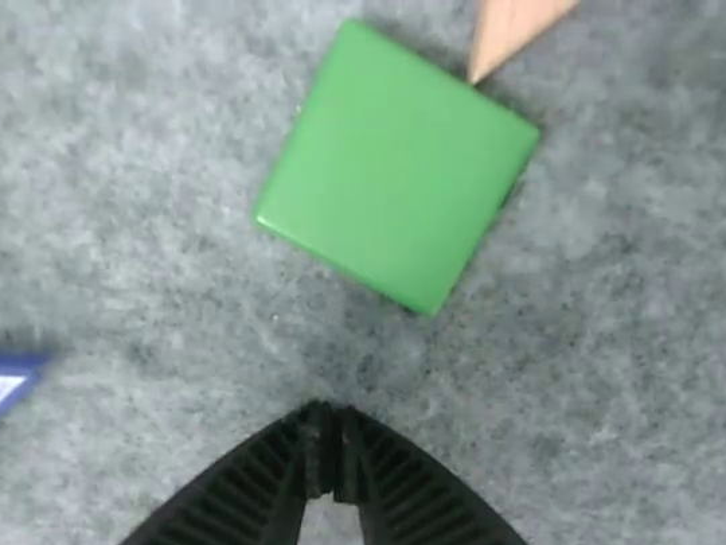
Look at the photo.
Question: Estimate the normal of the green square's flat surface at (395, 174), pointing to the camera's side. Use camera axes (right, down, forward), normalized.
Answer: [0.03, 0.19, -0.98]

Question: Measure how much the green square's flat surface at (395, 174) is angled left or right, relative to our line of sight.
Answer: 5 degrees right

